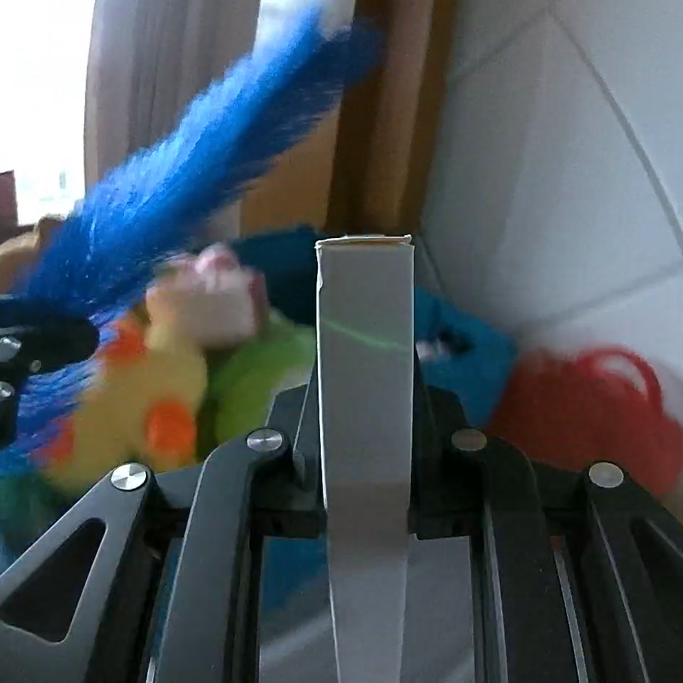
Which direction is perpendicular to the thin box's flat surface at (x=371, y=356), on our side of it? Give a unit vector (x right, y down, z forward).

[0.00, 0.07, -1.00]

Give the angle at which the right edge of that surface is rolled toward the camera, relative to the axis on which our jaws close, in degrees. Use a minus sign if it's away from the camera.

-3

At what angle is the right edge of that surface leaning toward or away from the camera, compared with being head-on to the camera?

4 degrees away from the camera.

